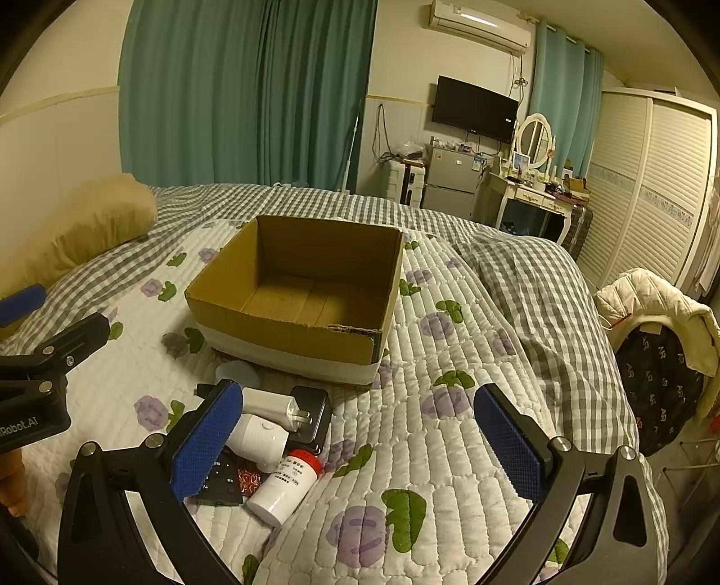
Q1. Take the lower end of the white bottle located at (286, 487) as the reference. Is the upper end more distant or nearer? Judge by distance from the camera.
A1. More distant

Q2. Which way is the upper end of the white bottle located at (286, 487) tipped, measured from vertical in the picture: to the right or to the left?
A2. To the right

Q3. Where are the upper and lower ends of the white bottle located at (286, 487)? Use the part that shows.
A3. (310, 453) and (261, 519)

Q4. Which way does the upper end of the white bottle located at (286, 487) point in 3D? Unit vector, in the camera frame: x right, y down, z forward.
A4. (0.35, -0.27, 0.90)

